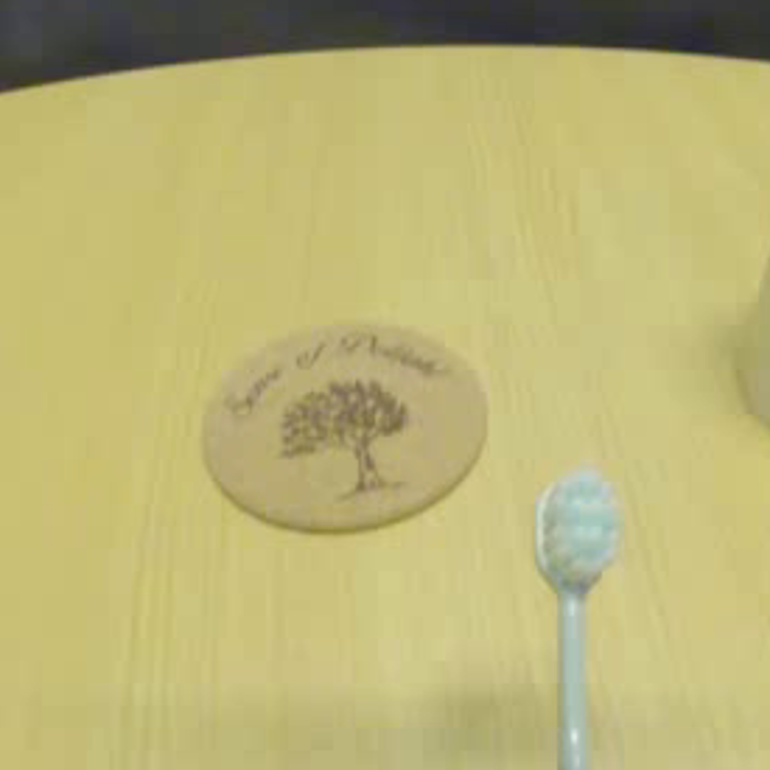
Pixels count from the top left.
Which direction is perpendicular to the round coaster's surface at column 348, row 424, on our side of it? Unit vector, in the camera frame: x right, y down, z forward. x=-0.07, y=-0.73, z=-0.68
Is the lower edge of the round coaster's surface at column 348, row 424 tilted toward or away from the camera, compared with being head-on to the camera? Toward.
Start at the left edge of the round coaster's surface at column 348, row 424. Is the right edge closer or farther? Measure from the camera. Closer.
